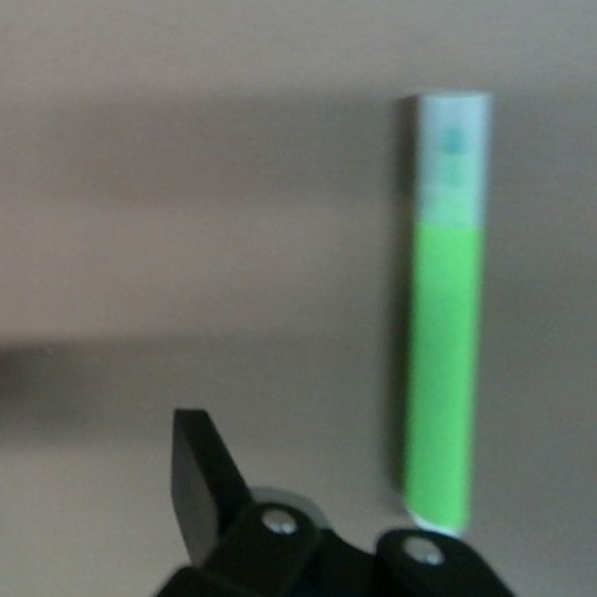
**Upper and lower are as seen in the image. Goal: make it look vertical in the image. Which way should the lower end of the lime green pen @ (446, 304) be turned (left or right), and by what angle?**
turn it 2 degrees right

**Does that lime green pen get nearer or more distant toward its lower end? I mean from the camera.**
more distant

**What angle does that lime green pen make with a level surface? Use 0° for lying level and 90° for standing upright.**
2 degrees

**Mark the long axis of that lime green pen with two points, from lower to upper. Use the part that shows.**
(436, 530) and (453, 93)

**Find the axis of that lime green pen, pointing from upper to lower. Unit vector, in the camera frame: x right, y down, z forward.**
x=-0.02, y=0.93, z=0.36

